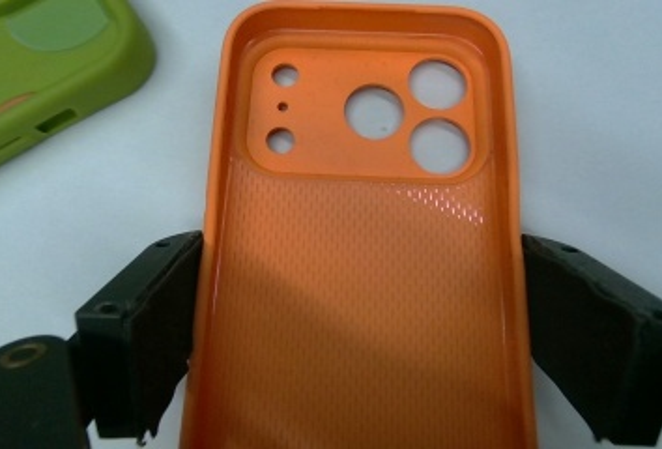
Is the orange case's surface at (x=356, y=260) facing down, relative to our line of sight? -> no
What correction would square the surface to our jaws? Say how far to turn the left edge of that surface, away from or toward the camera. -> turn it 2 degrees toward the camera
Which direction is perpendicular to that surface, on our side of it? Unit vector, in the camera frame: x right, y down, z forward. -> [0.01, -0.23, -0.97]
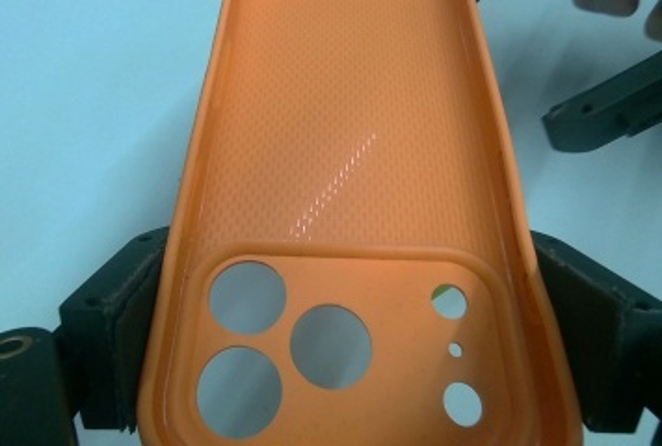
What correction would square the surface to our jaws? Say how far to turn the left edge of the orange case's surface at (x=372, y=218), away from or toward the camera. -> 0 degrees
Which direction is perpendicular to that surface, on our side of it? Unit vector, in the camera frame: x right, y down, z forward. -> [0.06, -0.47, -0.88]
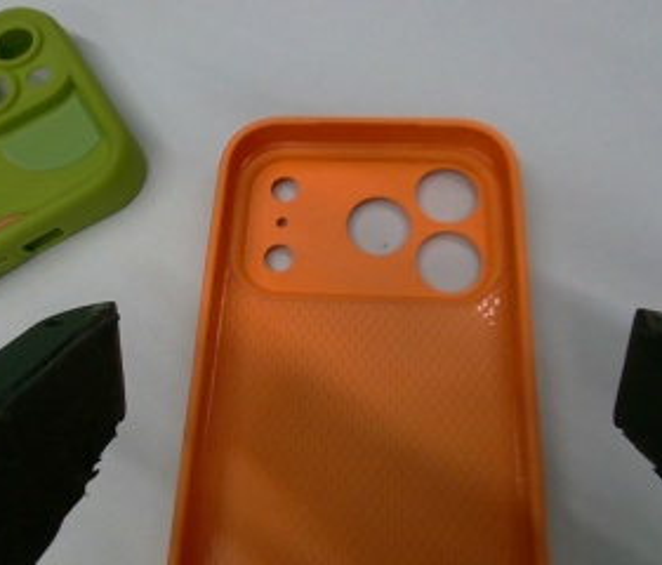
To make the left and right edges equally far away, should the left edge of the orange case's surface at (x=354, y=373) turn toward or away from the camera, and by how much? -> turn it 1 degree toward the camera
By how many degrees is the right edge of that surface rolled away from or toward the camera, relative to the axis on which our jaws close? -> 5 degrees toward the camera
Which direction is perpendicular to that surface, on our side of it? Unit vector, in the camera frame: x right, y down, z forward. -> [-0.06, -0.33, -0.94]
